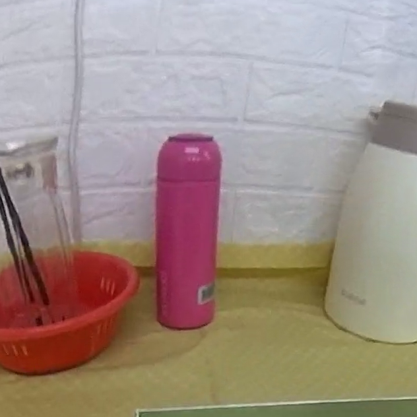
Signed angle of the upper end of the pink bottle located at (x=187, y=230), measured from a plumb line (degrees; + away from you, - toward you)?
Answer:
3
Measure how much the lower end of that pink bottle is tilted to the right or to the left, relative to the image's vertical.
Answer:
Left by 1 degree.
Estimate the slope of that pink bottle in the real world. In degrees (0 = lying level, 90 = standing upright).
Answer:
87 degrees.
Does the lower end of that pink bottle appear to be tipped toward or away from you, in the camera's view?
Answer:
Away.
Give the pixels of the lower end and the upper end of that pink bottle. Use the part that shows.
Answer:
(x=188, y=328) and (x=189, y=133)
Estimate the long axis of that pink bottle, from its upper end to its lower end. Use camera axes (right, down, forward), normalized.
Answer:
(-0.01, 0.97, 0.22)
